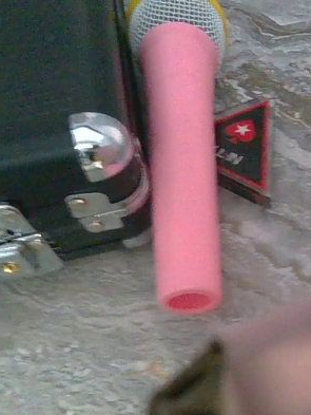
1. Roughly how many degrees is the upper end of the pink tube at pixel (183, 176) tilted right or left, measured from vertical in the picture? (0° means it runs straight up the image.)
2° left
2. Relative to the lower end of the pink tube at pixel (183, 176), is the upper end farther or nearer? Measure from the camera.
farther
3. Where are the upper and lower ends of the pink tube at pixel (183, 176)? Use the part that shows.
(177, 22) and (189, 313)
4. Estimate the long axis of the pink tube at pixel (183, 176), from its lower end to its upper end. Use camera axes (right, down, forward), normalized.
[0.01, -0.83, 0.56]
